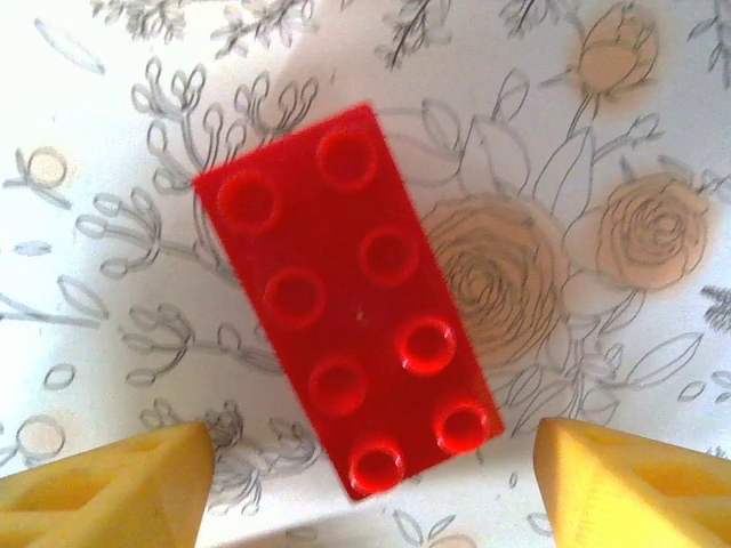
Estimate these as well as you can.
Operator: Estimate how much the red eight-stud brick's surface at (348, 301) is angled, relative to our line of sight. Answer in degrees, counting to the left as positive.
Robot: -2
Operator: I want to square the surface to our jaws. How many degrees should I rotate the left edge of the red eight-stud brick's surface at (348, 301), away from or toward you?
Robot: Turn it 4 degrees away from me.
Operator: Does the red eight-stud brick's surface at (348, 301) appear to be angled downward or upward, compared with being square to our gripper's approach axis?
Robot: Upward.
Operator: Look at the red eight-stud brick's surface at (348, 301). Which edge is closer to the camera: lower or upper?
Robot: The upper edge.
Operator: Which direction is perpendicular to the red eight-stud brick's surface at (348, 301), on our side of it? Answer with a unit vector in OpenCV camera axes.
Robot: x=0.07, y=0.13, z=-0.99
